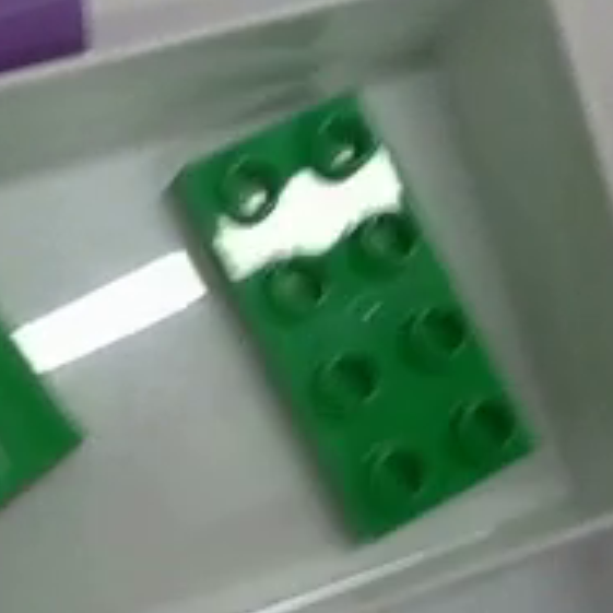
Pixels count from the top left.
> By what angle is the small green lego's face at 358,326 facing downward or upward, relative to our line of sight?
up by 10°
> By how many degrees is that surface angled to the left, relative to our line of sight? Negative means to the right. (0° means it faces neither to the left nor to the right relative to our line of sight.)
-13
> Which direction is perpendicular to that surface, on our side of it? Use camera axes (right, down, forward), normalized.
x=0.18, y=-0.18, z=-0.97
